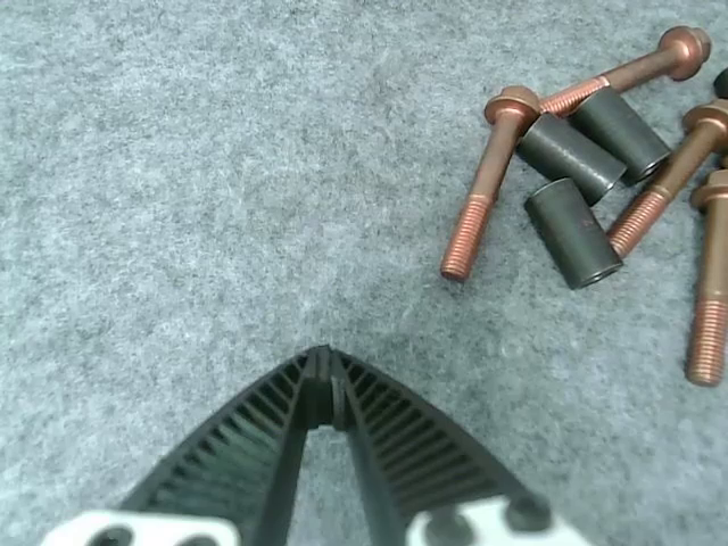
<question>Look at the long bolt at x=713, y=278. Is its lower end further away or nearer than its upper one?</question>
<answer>nearer</answer>
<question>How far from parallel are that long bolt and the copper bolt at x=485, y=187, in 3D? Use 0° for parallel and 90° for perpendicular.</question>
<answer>7 degrees</answer>
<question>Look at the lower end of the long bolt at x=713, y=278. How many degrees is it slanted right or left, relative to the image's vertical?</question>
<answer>left by 3 degrees</answer>
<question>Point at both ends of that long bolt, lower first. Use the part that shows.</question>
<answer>x=706, y=386 and x=718, y=170</answer>
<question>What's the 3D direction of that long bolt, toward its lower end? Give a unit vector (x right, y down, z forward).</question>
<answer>x=-0.25, y=0.92, z=-0.30</answer>
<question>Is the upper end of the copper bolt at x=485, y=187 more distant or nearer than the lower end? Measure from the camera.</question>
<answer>more distant</answer>
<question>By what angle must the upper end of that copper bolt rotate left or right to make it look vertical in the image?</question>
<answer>turn it left by 20 degrees</answer>
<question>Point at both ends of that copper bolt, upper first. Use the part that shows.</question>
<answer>x=522, y=86 and x=452, y=280</answer>
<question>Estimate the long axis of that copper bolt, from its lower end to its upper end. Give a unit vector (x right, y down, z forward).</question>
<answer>x=0.37, y=-0.88, z=0.31</answer>
